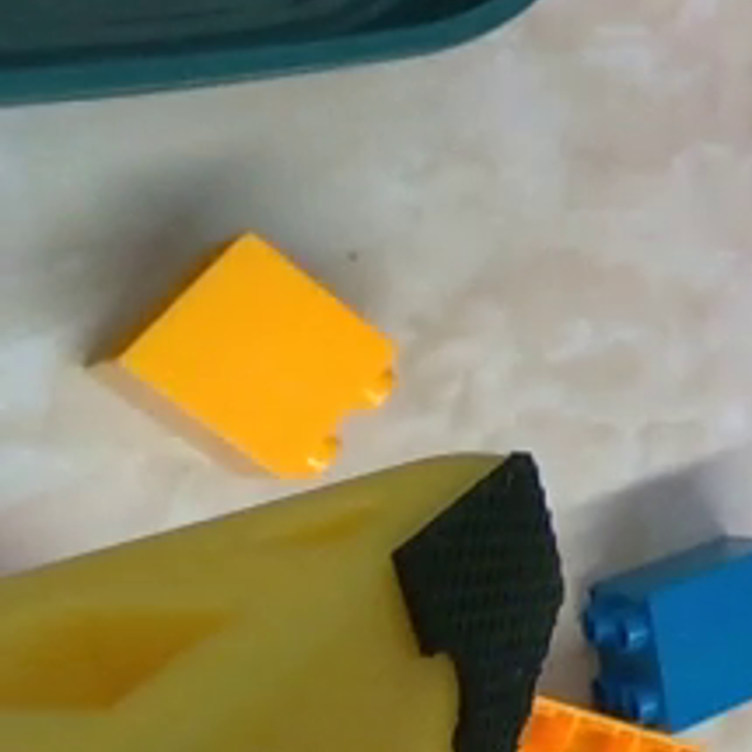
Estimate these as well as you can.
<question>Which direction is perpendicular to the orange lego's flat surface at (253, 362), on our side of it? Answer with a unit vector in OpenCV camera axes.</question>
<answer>[0.28, -0.02, -0.96]</answer>
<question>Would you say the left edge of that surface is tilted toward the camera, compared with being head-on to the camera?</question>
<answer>Yes.</answer>
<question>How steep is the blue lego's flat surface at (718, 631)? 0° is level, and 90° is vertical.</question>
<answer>1°.</answer>
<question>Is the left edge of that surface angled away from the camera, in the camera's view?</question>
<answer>No.</answer>
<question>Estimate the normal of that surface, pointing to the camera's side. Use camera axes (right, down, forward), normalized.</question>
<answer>[0.28, -0.03, -0.96]</answer>
